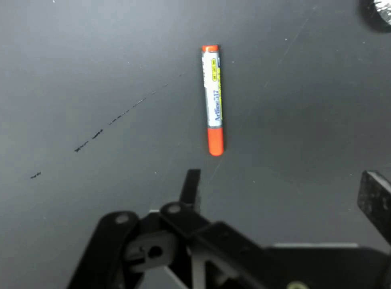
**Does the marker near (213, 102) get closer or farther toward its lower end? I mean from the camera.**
farther

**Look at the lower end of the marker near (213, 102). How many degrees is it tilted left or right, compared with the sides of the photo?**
right by 4°

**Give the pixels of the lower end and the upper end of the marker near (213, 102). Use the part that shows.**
(217, 155) and (210, 45)

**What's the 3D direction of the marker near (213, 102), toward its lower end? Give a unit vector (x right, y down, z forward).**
x=0.09, y=0.92, z=0.39

